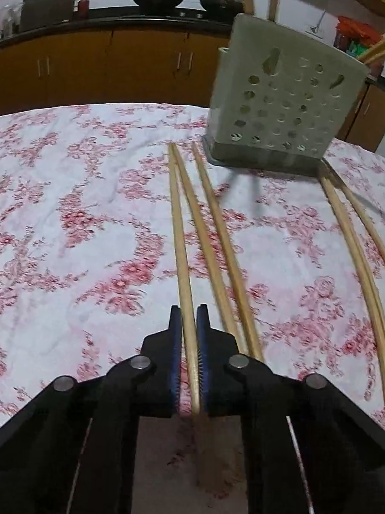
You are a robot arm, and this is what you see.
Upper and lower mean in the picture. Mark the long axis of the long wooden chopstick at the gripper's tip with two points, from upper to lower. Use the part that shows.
<170, 143> and <198, 415>

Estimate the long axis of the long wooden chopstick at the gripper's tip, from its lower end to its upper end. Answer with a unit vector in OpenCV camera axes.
(-0.11, -0.79, 0.60)

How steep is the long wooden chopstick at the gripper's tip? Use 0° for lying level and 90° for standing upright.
3 deg

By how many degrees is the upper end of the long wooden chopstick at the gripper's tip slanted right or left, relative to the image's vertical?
6 deg left

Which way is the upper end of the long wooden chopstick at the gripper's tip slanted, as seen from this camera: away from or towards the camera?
away from the camera

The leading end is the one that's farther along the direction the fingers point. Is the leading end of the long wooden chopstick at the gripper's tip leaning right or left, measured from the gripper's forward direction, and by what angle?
7 deg left

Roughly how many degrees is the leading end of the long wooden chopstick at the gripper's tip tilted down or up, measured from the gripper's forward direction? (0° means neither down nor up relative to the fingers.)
36 deg up

